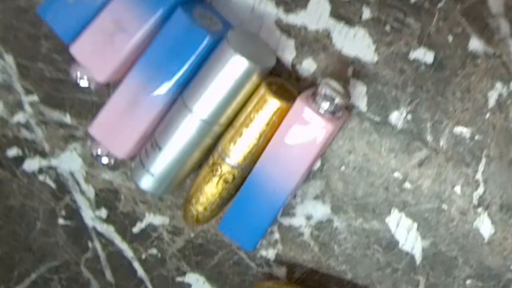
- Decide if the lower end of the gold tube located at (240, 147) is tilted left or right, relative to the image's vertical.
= Left
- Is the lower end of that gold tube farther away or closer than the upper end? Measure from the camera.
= Farther away
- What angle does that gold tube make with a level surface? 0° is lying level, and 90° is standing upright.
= 2°
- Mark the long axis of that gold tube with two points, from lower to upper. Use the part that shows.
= (191, 224) and (283, 81)
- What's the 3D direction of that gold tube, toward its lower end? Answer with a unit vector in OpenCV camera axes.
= x=-0.45, y=0.73, z=0.52
